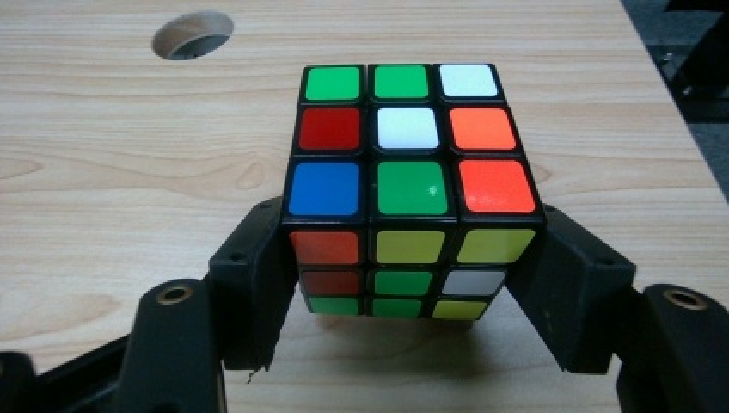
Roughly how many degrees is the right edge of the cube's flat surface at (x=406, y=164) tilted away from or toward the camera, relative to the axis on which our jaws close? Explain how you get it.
Normal (right, down, forward): x=-0.03, y=-0.51, z=-0.86
Line between the fingertips: x=1.00, y=0.01, z=0.01
Result: 2 degrees toward the camera.

